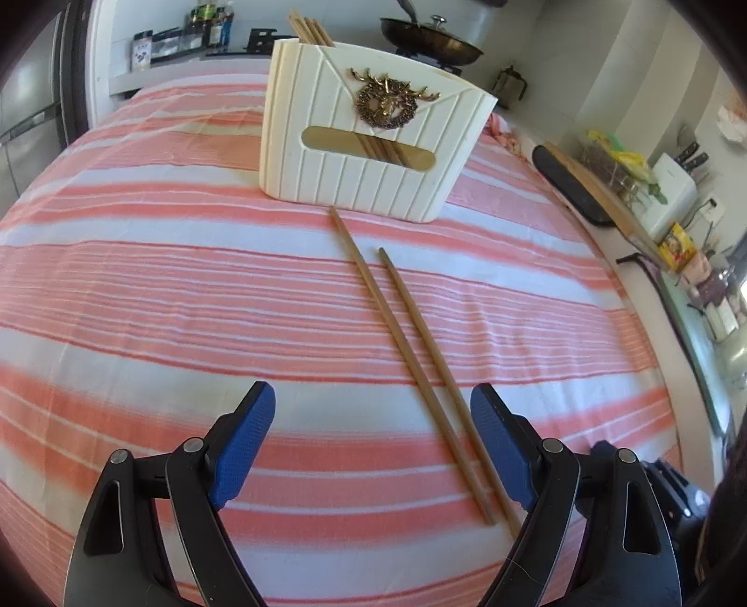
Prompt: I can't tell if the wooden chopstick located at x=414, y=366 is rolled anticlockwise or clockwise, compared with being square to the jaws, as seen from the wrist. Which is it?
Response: Anticlockwise

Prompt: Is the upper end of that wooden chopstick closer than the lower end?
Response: No

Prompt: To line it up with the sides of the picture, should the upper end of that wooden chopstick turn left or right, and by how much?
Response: Turn it 27° right

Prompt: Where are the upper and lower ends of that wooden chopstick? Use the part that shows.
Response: x=330, y=207 and x=493, y=524

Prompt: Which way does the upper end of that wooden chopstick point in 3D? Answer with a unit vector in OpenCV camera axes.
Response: (-0.41, -0.80, 0.44)

